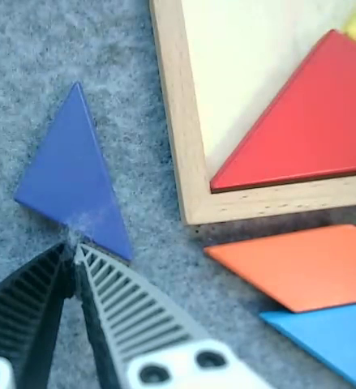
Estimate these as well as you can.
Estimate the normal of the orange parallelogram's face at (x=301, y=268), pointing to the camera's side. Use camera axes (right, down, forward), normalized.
[0.14, -0.08, -0.99]
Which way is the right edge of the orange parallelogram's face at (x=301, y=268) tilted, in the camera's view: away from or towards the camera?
away
